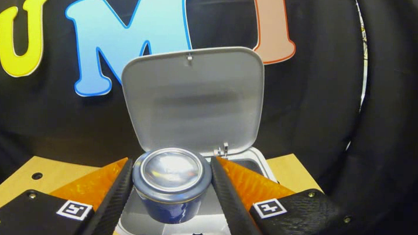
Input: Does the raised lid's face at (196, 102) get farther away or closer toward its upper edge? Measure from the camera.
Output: Closer
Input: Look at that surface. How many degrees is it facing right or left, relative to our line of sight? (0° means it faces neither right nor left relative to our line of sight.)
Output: Right by 4 deg
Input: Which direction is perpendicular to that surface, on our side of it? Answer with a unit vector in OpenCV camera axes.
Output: (0.11, 0.57, -0.81)
